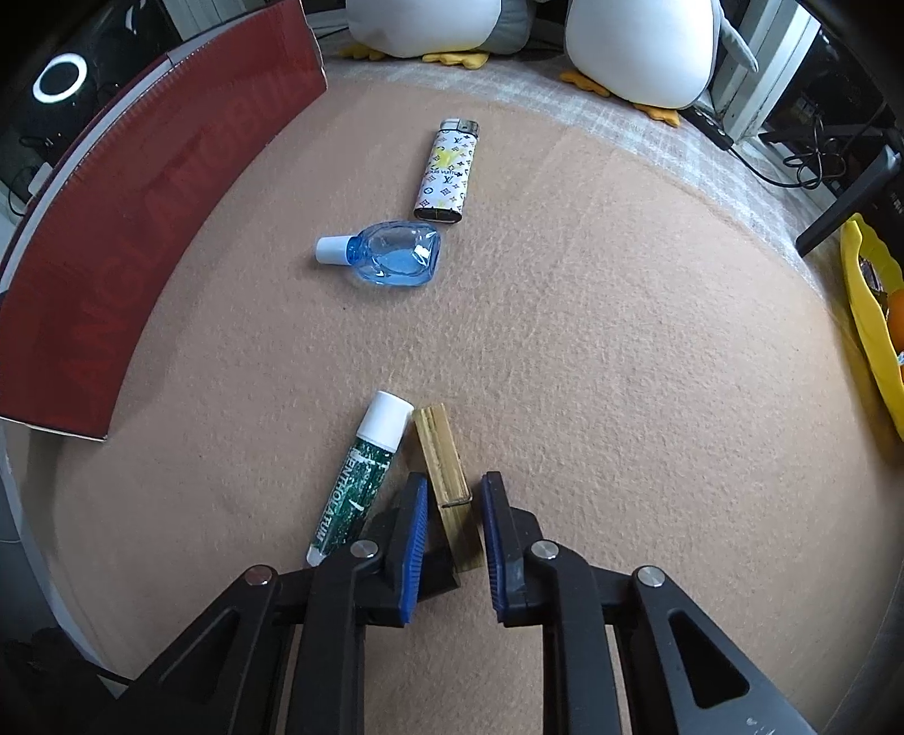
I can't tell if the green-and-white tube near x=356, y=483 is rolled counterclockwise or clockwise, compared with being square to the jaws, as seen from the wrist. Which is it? clockwise
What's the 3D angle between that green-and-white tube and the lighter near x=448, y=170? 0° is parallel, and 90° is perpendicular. 17 degrees
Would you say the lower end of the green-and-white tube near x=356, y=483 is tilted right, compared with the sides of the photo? no
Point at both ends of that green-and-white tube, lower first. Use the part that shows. x=317, y=568 and x=399, y=397
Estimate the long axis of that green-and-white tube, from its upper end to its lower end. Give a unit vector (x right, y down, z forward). (-0.43, 0.86, -0.27)
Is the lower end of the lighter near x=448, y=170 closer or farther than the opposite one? closer
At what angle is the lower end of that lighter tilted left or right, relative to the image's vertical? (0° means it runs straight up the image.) left by 14 degrees
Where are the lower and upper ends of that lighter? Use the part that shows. x=435, y=222 and x=461, y=118
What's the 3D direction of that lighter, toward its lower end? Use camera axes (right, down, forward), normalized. (-0.15, 0.95, -0.27)
